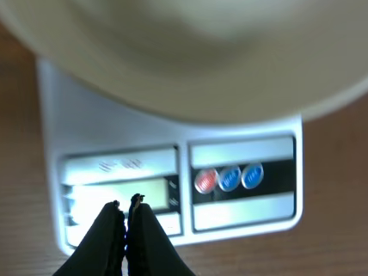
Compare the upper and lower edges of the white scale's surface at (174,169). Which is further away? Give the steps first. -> Normal (right, down, forward): [0.31, 0.14, -0.94]
Result: lower
